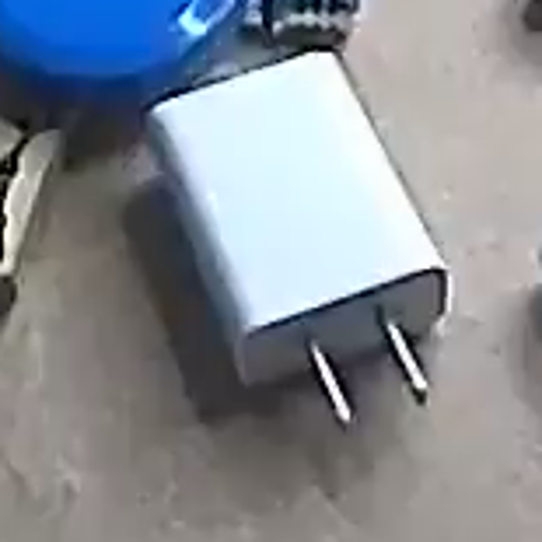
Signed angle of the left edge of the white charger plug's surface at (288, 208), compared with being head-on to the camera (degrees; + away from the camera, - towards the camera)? 3
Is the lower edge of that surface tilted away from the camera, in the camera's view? No
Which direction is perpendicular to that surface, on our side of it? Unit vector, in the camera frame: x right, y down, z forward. x=-0.05, y=-0.49, z=-0.87
